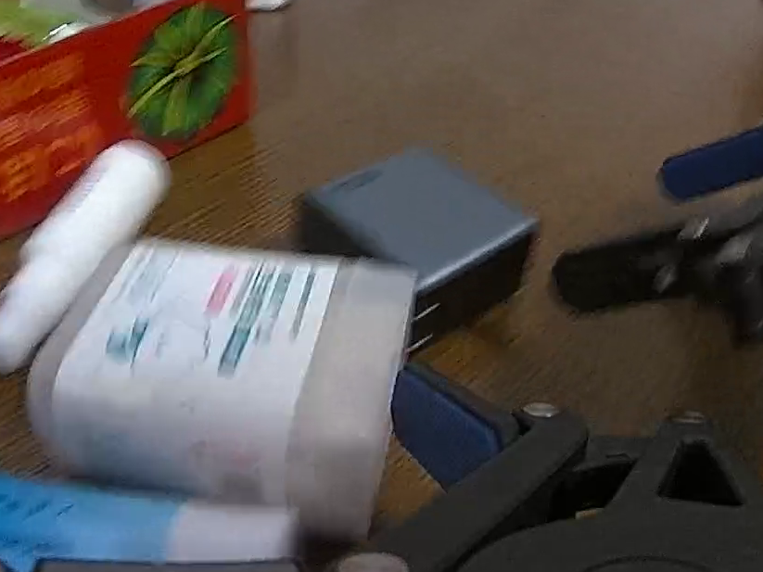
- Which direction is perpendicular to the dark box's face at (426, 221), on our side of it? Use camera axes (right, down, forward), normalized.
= (0.12, -0.71, -0.69)
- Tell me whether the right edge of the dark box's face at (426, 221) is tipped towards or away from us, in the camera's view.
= away from us
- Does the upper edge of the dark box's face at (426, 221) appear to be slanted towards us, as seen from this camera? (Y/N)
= N
